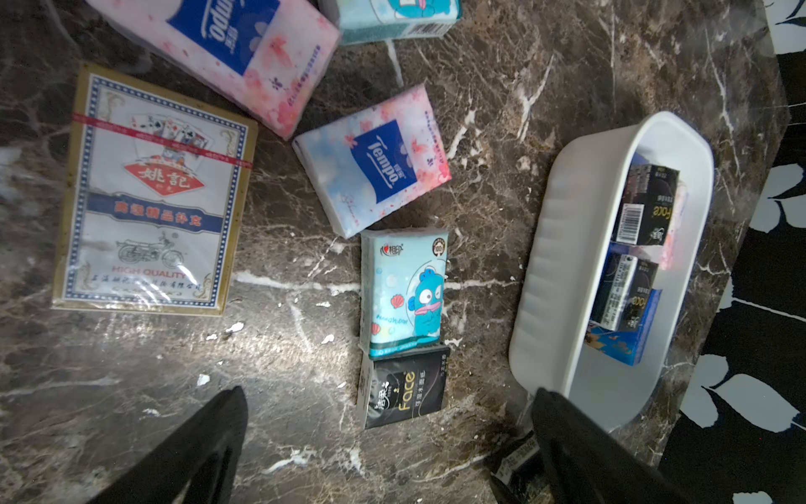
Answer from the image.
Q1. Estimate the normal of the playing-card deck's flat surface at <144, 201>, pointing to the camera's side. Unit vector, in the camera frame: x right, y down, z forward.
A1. (0.47, 0.22, -0.85)

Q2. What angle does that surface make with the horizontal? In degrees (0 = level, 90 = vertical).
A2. 1°.

